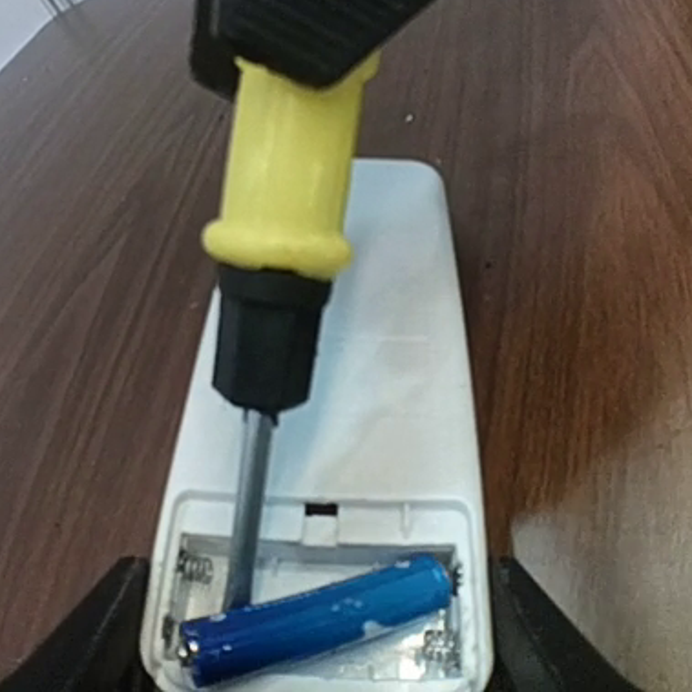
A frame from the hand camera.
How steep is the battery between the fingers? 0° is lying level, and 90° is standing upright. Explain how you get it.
Ends: right [451, 577]; left [180, 657]
Axis, left to right (right, down, forward): [0.94, -0.22, 0.27]
Up: [-0.37, -0.55, -0.75]
Result: 25 degrees
